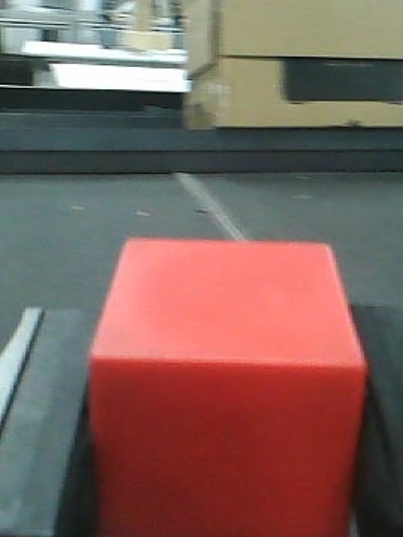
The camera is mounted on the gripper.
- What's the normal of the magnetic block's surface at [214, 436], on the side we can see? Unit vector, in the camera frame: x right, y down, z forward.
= x=-0.02, y=0.46, z=-0.89
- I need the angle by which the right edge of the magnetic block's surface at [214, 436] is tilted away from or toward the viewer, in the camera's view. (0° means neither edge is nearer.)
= 0°.
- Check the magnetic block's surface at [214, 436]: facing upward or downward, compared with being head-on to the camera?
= Downward.
